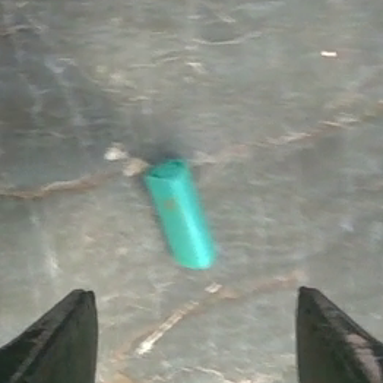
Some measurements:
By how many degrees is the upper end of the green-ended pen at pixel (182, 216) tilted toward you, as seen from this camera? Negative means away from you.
17

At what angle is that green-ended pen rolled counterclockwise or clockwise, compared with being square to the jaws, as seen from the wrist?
19° CCW.

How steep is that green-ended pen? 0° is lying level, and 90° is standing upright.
11°.

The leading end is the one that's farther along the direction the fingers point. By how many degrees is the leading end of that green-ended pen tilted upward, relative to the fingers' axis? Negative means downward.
59

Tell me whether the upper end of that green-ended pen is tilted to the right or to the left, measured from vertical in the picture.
Left.

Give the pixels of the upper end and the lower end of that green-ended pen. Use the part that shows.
(163, 162) and (200, 270)

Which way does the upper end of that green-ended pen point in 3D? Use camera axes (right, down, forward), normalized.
x=-0.30, y=-0.92, z=-0.27

